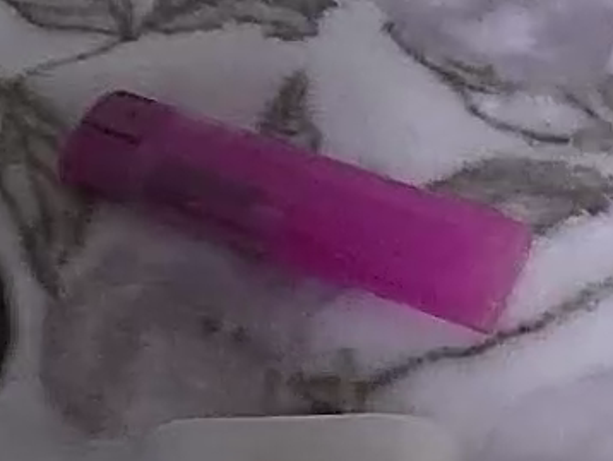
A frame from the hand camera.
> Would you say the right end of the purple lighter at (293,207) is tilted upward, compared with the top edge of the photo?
Nope
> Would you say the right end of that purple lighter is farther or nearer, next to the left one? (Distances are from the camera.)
Nearer
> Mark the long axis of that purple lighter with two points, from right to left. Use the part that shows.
(516,292) and (69,124)
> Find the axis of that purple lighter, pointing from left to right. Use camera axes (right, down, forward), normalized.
x=0.89, y=0.34, z=-0.31
